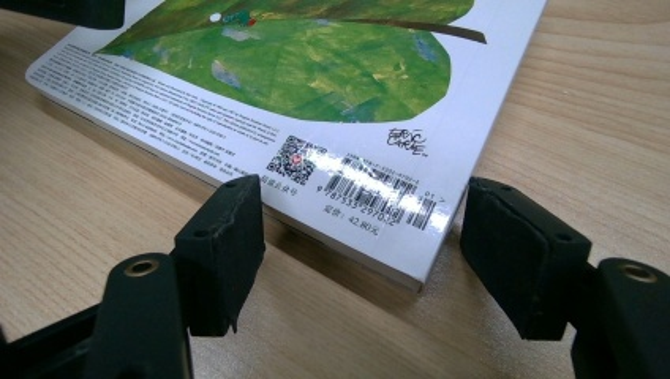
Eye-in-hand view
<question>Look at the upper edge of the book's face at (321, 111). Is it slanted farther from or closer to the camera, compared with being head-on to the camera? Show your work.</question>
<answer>Normal (right, down, forward): [-0.11, -0.44, -0.89]
Result: farther</answer>
